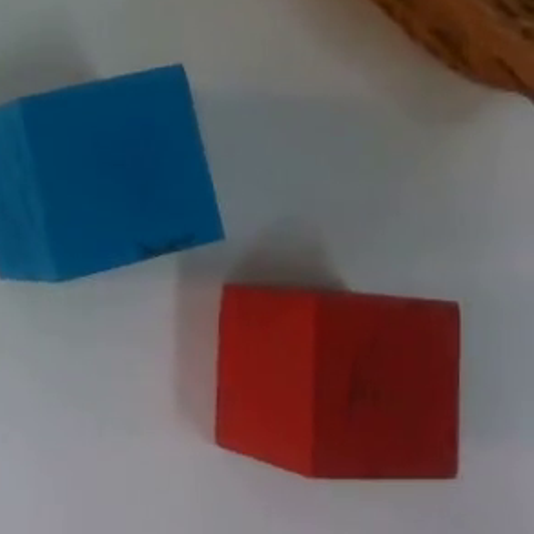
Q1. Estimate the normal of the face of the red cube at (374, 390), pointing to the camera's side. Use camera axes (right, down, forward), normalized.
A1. x=0.54, y=0.01, z=-0.84

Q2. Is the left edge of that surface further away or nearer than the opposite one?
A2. Nearer

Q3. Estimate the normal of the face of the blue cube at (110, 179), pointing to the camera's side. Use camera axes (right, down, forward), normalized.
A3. x=0.51, y=-0.03, z=-0.86

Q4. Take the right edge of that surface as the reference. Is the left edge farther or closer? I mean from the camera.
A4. Closer

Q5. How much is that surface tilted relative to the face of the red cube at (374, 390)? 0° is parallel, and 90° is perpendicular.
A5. 3°

